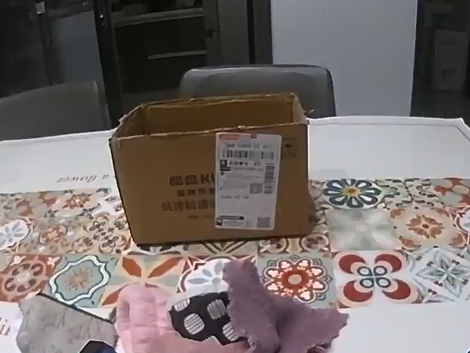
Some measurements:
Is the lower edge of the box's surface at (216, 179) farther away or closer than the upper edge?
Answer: farther away
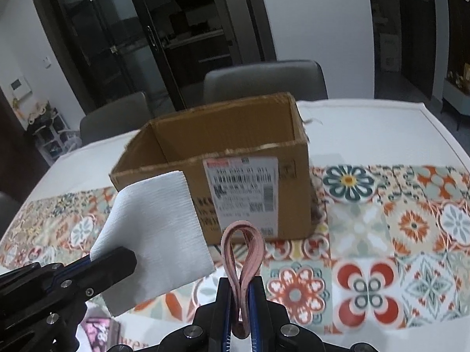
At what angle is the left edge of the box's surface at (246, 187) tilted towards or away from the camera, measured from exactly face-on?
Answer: away by 4°
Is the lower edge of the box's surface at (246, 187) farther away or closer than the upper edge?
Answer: farther away
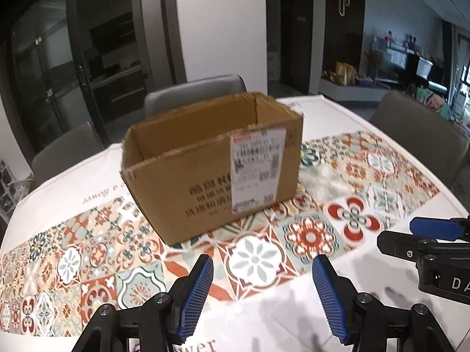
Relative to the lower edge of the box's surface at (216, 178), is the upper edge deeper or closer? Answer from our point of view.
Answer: closer
